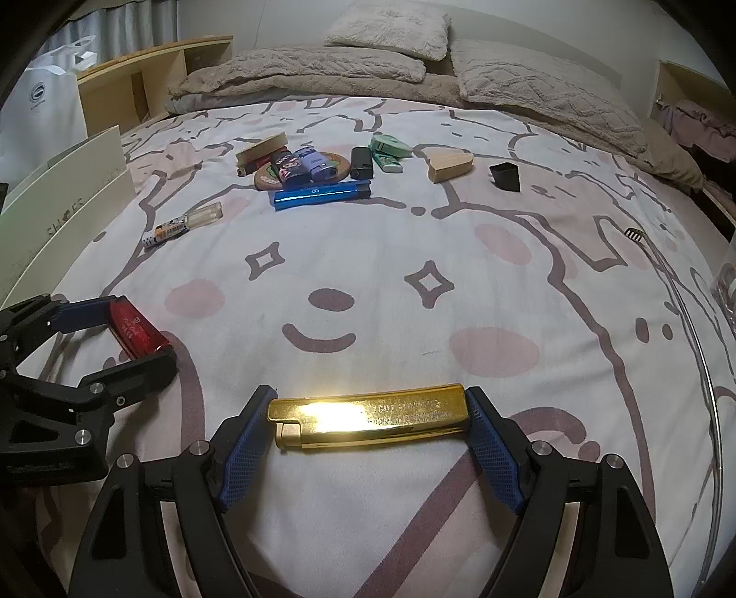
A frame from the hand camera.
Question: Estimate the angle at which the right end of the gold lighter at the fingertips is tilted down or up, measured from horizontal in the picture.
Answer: 7 degrees up

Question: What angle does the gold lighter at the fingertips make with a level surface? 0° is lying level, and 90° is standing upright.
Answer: 0 degrees

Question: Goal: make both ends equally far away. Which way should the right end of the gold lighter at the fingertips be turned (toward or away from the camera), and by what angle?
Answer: Turn it 3 degrees toward the camera

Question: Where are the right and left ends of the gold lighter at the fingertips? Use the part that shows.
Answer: (x=467, y=404) and (x=268, y=428)

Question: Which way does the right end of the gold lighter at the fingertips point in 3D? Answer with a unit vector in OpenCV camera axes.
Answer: [0.99, -0.09, 0.09]

